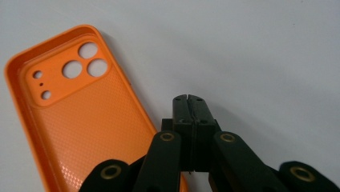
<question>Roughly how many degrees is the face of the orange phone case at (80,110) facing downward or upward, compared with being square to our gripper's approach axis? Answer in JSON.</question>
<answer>{"direction": "up", "degrees": 36}</answer>
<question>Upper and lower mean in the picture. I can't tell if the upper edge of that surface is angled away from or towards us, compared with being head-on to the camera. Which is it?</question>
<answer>away</answer>
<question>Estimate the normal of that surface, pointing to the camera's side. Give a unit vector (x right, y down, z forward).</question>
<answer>x=-0.04, y=-0.32, z=-0.95</answer>
